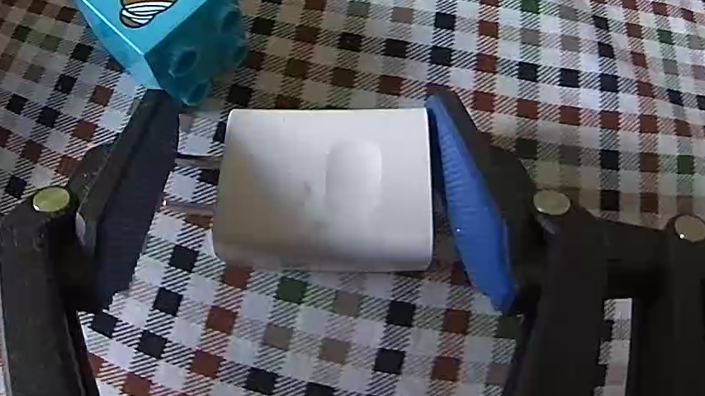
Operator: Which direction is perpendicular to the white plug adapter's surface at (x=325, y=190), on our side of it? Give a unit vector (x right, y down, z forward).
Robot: [0.06, -0.15, -0.99]
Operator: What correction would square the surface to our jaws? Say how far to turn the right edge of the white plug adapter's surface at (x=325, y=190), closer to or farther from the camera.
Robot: turn it 3 degrees farther from the camera
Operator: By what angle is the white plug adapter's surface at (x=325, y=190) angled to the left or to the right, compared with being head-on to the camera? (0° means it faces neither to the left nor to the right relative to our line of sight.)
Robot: 0 degrees
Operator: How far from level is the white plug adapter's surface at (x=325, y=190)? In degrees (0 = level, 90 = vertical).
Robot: 6 degrees
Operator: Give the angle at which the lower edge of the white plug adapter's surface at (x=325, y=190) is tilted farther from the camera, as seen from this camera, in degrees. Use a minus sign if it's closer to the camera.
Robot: -10
